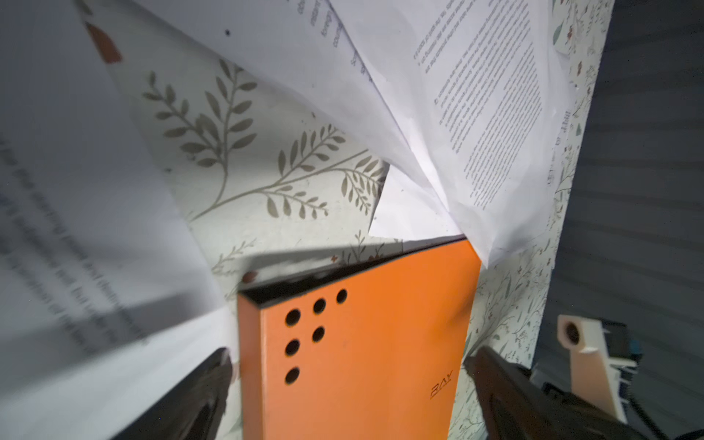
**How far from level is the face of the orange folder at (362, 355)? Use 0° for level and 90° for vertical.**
4 deg

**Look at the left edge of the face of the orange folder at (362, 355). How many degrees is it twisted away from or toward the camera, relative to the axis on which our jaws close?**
toward the camera by 40 deg

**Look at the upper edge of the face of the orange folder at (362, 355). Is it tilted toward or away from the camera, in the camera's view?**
toward the camera

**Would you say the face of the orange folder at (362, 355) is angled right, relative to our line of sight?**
yes

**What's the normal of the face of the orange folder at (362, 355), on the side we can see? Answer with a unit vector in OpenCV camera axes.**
[0.66, 0.21, -0.72]

